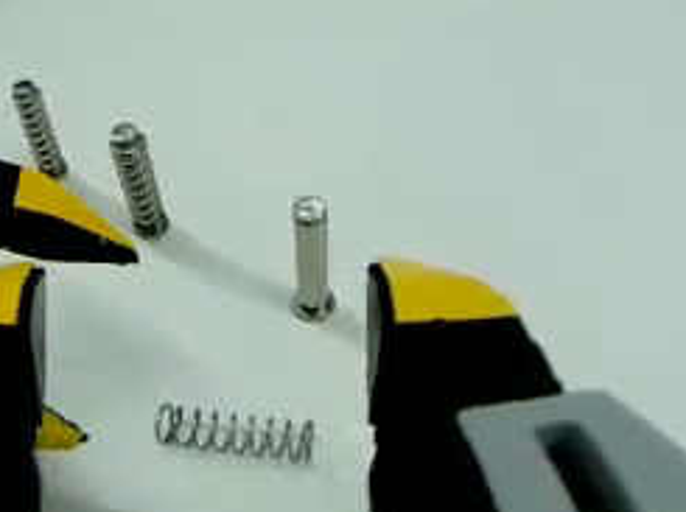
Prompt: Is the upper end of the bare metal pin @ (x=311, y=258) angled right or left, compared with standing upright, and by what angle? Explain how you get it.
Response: Ends: upper (x=310, y=196); lower (x=311, y=320)
Axis, lower to upper (right, down, forward): x=0.02, y=-0.63, z=-0.77
Up: x=-0.01, y=-0.64, z=-0.77
Result: right by 1°

